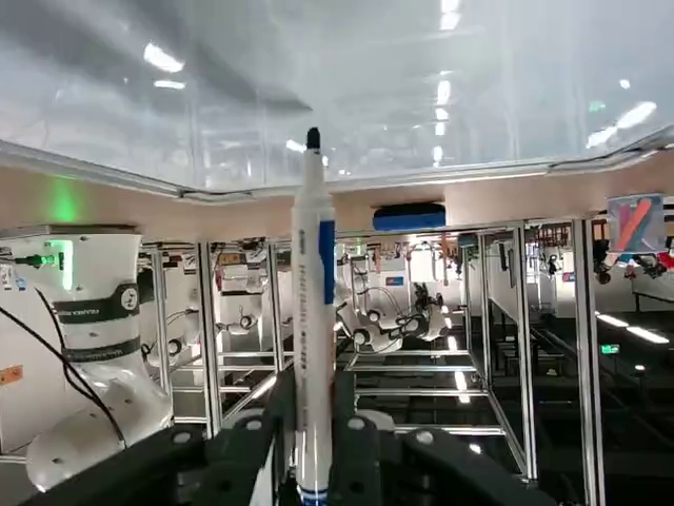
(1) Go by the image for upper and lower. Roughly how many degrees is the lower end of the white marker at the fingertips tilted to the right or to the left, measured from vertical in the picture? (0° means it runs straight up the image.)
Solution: 0°
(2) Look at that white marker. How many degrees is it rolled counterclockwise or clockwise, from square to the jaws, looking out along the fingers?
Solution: Clockwise by 1°
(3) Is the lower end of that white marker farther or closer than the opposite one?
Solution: Farther
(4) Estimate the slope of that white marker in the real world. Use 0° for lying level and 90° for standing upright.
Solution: 83°
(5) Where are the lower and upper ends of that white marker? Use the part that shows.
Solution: x=314, y=505 and x=313, y=128
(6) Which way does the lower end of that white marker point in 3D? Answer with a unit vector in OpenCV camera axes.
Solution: [-0.01, 1.00, 0.09]
